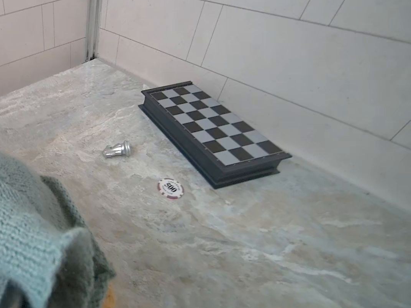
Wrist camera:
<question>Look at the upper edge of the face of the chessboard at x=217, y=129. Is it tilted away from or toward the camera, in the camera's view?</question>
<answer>away</answer>
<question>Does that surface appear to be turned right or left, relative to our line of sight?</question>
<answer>right</answer>
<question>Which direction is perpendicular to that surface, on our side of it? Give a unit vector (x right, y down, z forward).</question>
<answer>(0.30, -0.72, -0.62)</answer>
